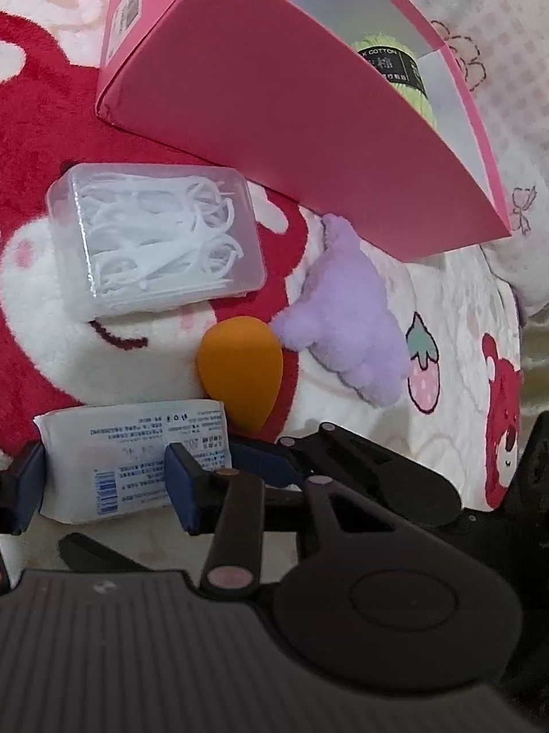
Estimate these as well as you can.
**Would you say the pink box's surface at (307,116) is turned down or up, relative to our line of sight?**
down

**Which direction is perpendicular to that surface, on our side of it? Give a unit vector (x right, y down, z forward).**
x=-0.07, y=0.99, z=-0.10

